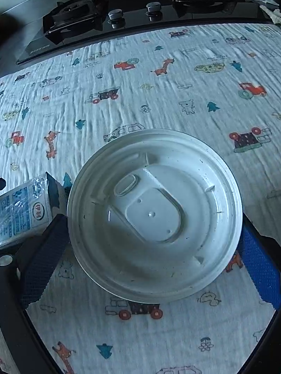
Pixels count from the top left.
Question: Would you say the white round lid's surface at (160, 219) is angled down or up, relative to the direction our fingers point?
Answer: up

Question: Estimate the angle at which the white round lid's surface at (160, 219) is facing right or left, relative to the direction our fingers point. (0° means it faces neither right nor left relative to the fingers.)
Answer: left by 10°

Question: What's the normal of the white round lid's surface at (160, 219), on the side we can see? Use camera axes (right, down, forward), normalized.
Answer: (-0.18, -0.22, -0.96)

